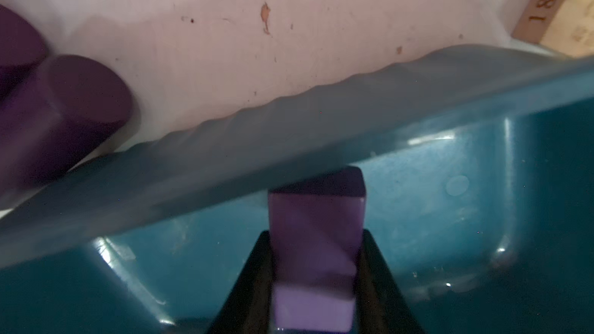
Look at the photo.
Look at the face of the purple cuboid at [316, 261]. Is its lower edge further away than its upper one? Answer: yep
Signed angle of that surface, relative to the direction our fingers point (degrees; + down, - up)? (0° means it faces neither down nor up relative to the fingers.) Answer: -13
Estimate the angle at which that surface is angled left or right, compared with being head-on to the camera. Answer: 5° left
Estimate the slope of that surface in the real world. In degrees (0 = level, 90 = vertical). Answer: 11°
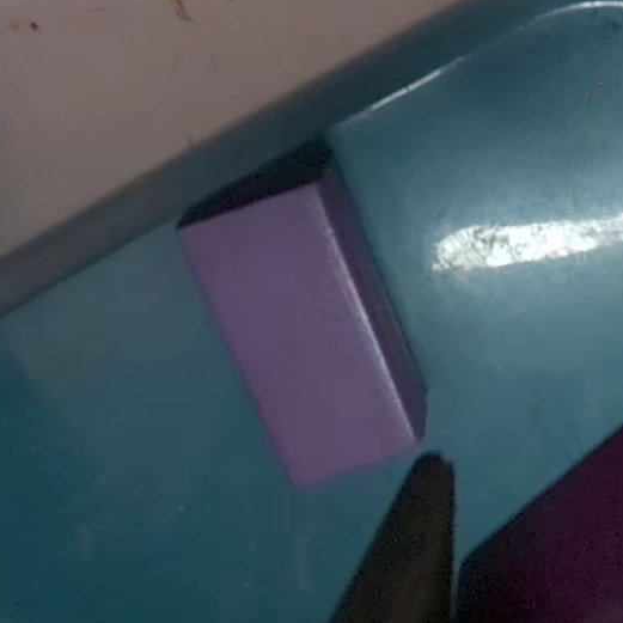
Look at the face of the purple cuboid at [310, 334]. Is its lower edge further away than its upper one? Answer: yep
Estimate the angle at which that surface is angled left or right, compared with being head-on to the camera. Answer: 11° left
